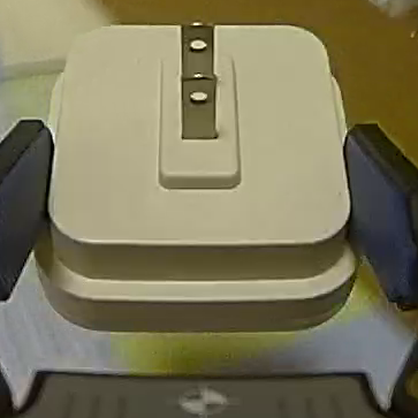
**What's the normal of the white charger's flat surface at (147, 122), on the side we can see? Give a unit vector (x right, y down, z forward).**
[-0.01, -0.60, -0.80]

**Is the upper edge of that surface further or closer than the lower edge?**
Further.

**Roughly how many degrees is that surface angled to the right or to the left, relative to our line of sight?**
Left by 5 degrees.

